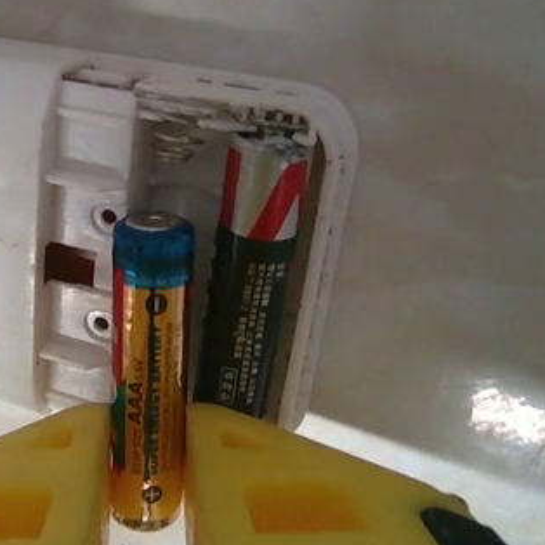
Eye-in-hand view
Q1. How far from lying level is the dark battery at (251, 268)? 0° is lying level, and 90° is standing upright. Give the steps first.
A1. Ends: lower (232, 412); upper (269, 129)
Axis, upper to lower (right, down, forward): [-0.13, 0.90, 0.42]
Up: [-0.19, 0.40, -0.89]
Result: 1 degree

